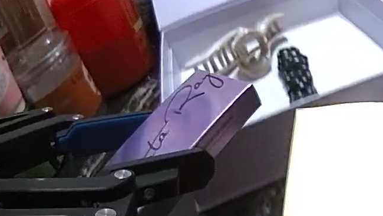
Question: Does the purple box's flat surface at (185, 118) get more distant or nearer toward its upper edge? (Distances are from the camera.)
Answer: more distant

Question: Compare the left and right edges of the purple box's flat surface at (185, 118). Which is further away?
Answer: the left edge

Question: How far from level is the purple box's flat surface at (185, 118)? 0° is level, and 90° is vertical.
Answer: 6 deg

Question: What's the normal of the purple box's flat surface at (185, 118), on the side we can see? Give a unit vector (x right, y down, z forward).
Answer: [-0.47, -0.68, -0.56]

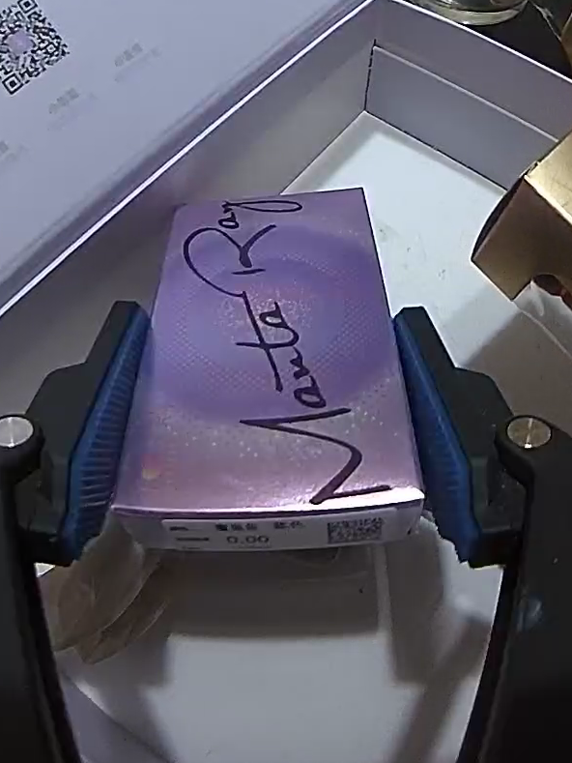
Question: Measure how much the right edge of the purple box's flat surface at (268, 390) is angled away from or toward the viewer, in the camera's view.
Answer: 4 deg toward the viewer

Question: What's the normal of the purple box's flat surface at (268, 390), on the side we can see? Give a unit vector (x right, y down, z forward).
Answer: [-0.04, -0.54, -0.84]

